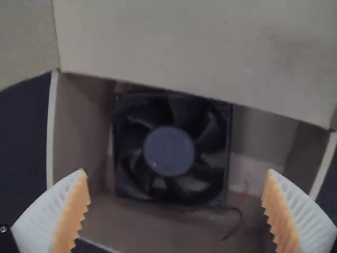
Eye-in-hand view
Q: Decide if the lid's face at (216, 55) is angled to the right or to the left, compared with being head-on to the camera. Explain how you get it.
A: Normal (right, down, forward): (-0.32, 0.53, -0.78)
Result: To the left
